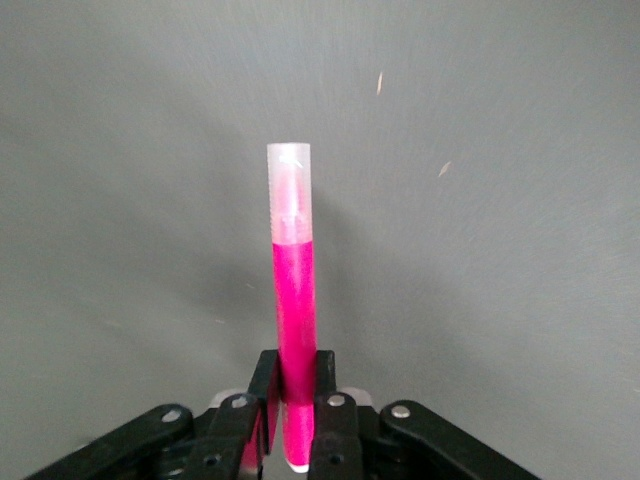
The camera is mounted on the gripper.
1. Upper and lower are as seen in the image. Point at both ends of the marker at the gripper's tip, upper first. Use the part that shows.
(287, 143) and (302, 472)
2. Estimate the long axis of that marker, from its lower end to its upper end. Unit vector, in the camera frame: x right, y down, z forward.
[-0.03, -0.99, -0.16]
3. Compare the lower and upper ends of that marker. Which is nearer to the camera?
upper
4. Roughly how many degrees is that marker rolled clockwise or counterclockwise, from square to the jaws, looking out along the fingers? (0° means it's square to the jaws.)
CCW by 1°
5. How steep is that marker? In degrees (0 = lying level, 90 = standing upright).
2°
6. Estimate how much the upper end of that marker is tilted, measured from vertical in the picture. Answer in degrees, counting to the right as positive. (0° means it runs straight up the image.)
-3
